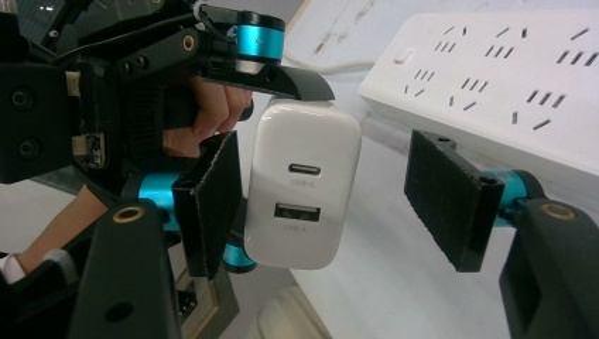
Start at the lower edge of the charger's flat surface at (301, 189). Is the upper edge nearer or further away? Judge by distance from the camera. Nearer.
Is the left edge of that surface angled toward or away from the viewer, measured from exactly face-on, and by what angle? Away by 4°.
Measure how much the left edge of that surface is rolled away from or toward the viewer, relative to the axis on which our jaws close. Away by 4°.
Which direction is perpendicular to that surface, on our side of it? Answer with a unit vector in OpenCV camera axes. (-0.07, 0.30, -0.95)
